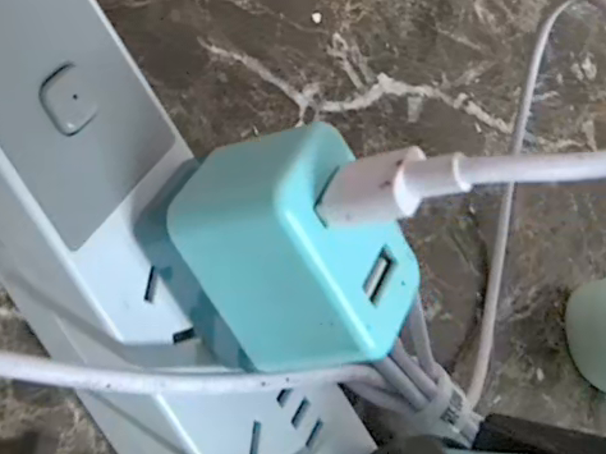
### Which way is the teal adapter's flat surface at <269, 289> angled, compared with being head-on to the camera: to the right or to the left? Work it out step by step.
Normal (right, down, forward): [-0.31, 0.64, -0.71]
Result: Left

